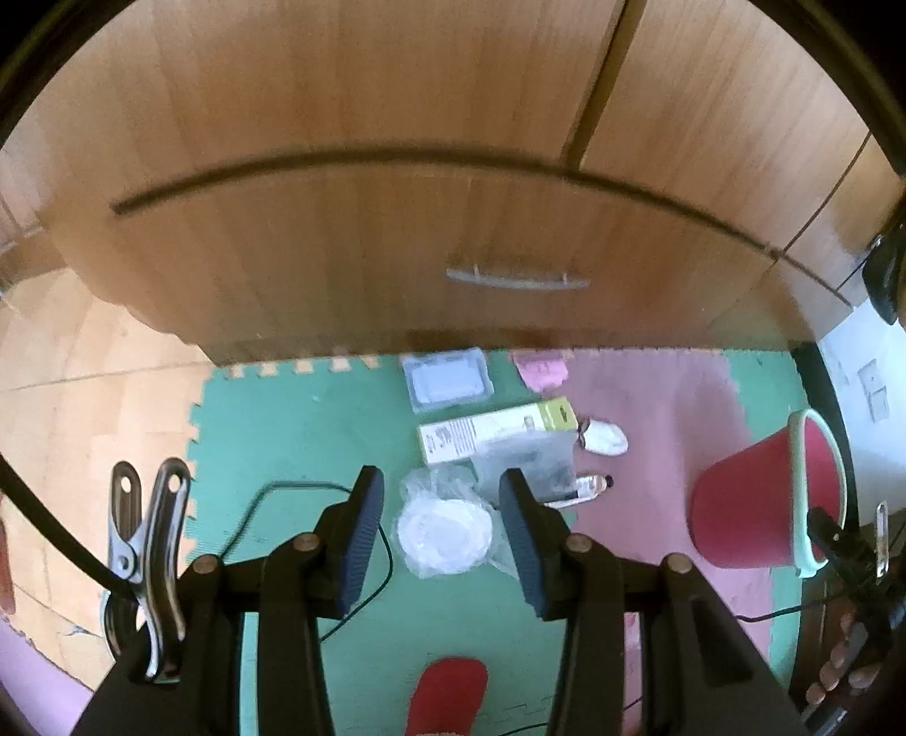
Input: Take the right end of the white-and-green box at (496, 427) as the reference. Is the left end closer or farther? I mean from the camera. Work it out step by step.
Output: Ends: left (420, 447); right (572, 405)
Axis, right to left (right, down, forward): (-0.94, 0.20, -0.27)
Result: Closer
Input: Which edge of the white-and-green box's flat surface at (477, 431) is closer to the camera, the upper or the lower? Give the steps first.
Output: Normal (right, down, forward): (0.15, -0.46, -0.87)
Result: The lower edge
